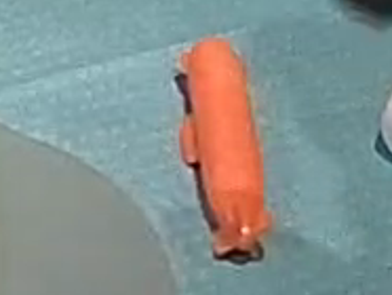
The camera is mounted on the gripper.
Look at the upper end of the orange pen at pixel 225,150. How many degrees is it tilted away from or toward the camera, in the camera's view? 49° away
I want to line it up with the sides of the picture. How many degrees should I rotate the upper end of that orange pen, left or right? Turn it 10° right
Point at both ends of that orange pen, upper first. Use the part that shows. 205,39 and 242,261
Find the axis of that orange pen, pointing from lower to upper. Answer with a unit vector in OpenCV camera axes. [-0.10, -0.66, 0.75]
